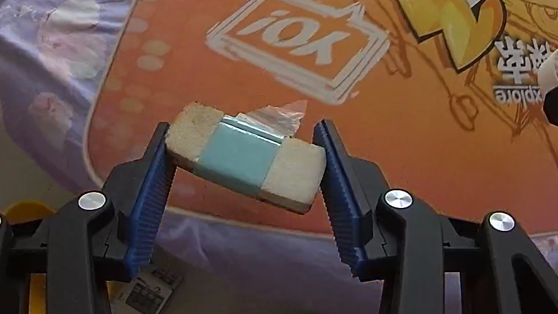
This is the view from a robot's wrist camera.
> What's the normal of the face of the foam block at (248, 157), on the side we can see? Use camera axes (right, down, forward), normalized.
x=0.07, y=-0.36, z=-0.93
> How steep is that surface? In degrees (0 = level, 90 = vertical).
9 degrees.
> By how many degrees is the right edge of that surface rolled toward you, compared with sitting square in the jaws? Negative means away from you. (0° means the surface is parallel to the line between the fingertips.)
1
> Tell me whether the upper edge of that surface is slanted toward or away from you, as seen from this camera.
Away.
